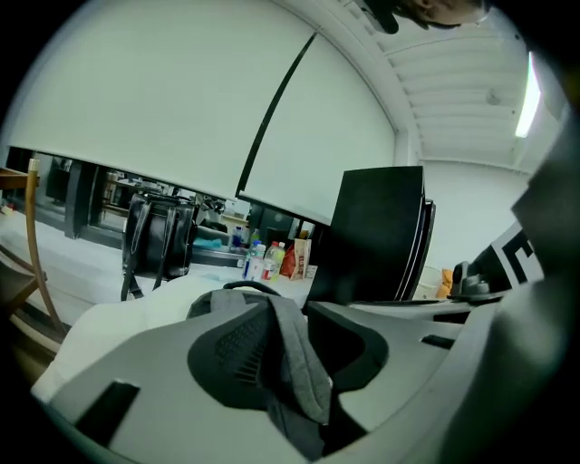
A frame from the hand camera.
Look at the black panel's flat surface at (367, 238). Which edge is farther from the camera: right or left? Left
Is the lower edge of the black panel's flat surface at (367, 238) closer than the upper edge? Yes
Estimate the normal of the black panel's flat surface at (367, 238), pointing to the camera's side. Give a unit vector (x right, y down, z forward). x=-0.76, y=-0.18, z=-0.62
